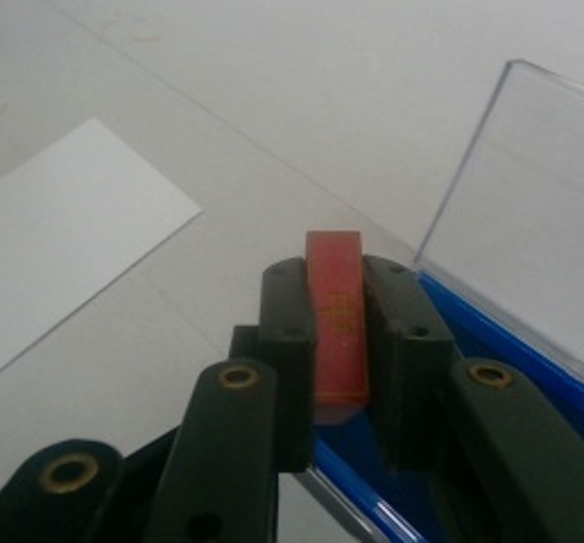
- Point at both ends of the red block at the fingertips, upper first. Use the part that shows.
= (331, 230) and (347, 424)
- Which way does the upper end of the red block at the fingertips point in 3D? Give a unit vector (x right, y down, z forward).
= (-0.04, -0.90, 0.44)
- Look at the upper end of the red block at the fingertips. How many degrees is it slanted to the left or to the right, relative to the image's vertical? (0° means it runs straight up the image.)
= To the left by 5°.
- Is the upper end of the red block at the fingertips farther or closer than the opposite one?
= Farther.
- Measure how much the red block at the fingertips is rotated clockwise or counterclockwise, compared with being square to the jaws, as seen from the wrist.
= Counterclockwise by 3°.
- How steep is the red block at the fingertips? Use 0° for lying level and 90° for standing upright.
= 5°.
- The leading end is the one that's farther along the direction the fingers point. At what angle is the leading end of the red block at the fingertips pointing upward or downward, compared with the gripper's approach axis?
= Upward by 46°.
